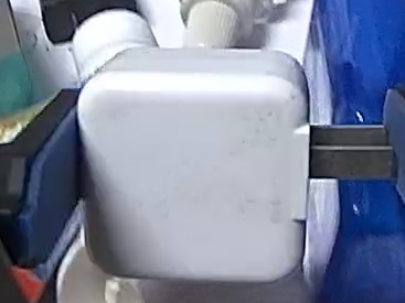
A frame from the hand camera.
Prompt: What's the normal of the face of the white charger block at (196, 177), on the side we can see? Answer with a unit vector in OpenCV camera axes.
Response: [-0.07, 0.31, -0.95]

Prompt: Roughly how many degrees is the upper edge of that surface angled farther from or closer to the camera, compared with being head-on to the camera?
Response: 20 degrees closer

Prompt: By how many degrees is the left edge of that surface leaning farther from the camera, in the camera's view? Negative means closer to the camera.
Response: 5

